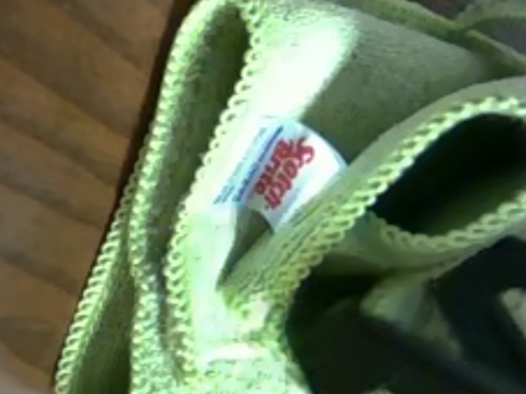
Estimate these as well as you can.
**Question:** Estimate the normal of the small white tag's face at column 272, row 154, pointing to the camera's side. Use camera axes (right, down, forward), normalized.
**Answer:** (0.44, 0.26, -0.86)

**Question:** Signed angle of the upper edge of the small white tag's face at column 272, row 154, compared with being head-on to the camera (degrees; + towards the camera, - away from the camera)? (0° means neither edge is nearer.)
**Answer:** 13

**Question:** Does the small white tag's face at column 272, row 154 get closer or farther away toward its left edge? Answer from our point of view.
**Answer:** closer

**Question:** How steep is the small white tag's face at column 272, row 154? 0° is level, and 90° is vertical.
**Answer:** 28 degrees

